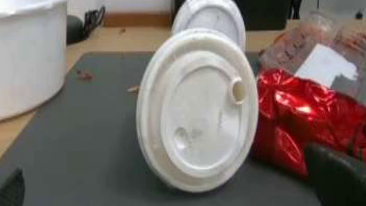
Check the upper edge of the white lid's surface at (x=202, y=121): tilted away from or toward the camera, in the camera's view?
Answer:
toward the camera
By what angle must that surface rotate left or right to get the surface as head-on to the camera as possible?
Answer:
turn it 20 degrees left
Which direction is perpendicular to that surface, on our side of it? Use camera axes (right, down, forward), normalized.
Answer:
x=0.28, y=0.13, z=-0.95
